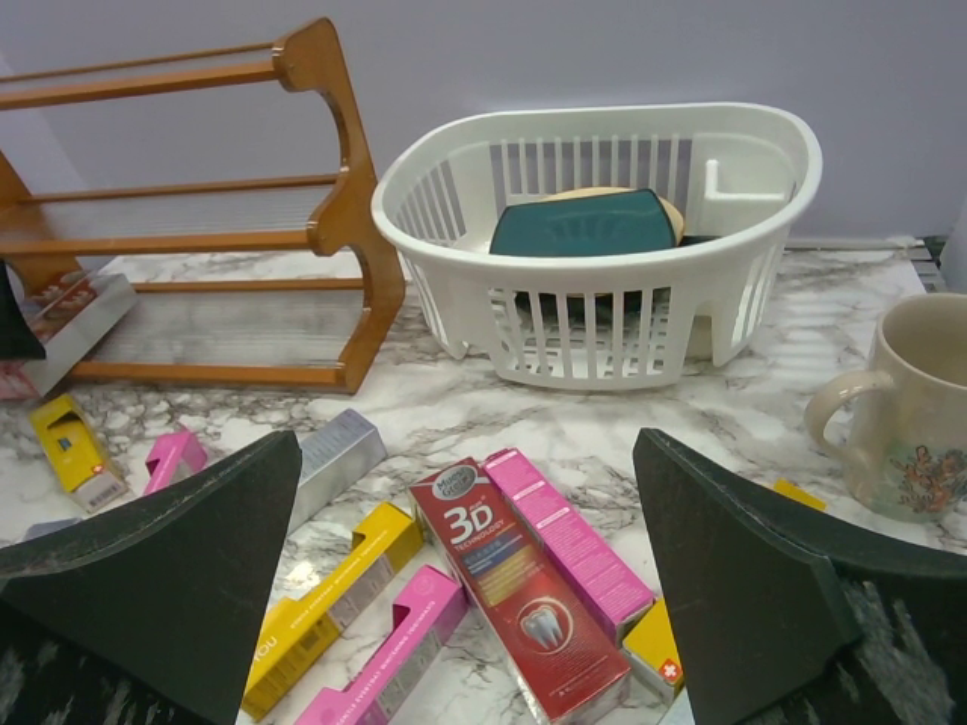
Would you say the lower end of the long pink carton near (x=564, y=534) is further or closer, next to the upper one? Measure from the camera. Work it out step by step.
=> Ends: lower (x=641, y=624); upper (x=495, y=452)
Axis, upper to lower (right, down, forward): x=0.51, y=0.51, z=-0.70
Result: closer
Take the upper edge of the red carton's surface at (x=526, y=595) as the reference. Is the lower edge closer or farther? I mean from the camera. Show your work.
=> Normal (right, down, forward): x=-0.14, y=-0.78, z=-0.62
Result: closer
